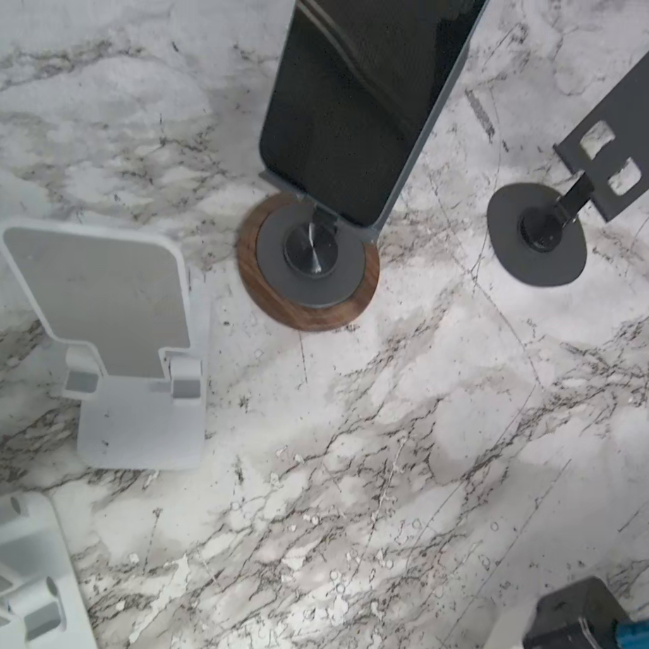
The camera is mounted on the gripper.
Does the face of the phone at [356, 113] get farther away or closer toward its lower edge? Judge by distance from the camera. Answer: Farther away.
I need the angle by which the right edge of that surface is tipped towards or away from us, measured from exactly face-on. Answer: 13 degrees towards us.
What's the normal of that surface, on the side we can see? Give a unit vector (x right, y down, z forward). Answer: x=-0.27, y=0.52, z=-0.81
